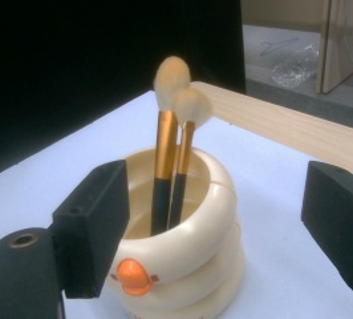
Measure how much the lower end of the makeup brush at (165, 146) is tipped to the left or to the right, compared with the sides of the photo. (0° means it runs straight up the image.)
4 degrees to the left
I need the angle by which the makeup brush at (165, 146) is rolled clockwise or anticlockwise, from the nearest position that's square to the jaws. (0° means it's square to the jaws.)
5 degrees clockwise
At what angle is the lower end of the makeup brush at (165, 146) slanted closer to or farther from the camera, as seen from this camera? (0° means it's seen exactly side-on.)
6 degrees farther from the camera
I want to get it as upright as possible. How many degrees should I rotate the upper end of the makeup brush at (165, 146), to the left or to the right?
turn it 24 degrees to the left
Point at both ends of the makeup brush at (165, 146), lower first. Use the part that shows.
(158, 235) and (171, 56)
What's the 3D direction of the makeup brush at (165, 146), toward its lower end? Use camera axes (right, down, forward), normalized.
x=-0.08, y=0.99, z=0.14
